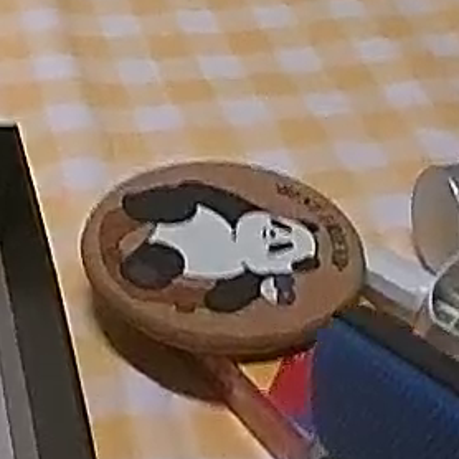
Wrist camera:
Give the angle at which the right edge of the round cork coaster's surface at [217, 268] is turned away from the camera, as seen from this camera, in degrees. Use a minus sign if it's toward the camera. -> 10
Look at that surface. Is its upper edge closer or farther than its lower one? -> farther
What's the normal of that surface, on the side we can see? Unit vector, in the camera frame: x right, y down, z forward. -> [0.11, -0.78, -0.61]
